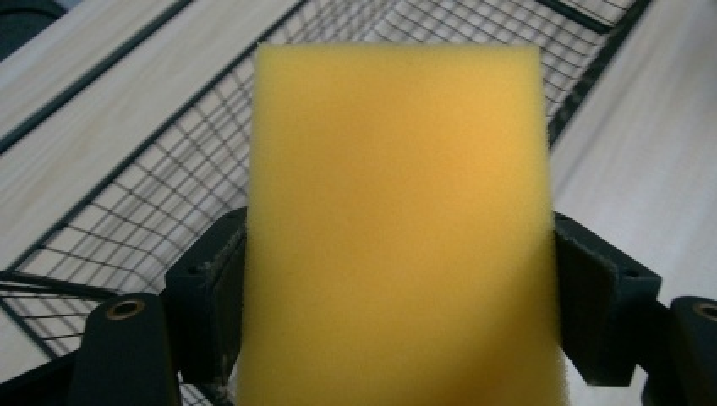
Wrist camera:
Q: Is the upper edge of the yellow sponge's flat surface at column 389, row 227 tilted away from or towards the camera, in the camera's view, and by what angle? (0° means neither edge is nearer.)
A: 3° away
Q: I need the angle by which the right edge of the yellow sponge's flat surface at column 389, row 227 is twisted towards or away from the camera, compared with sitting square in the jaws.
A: 0°
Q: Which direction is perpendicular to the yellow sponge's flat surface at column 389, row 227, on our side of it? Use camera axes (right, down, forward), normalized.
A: x=0.00, y=-0.12, z=-0.99
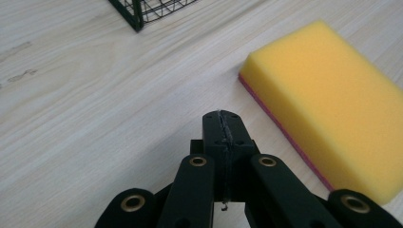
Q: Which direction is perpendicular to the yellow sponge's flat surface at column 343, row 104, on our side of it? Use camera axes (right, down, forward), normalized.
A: x=0.07, y=-0.39, z=-0.92
